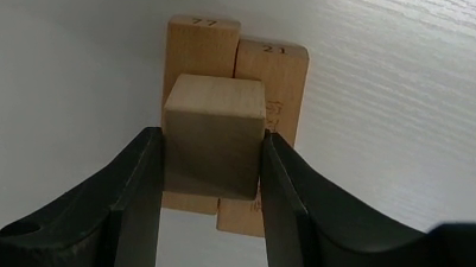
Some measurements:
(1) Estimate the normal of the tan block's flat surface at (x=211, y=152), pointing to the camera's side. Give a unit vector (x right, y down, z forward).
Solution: [-0.03, 0.44, -0.90]
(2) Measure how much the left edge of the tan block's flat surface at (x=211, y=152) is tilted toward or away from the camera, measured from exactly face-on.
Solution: away by 5 degrees
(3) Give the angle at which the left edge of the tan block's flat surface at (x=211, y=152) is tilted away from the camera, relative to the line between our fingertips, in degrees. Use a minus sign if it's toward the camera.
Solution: 5
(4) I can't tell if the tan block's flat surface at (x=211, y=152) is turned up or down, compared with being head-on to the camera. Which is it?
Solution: down
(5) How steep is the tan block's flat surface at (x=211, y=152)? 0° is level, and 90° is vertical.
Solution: 2 degrees
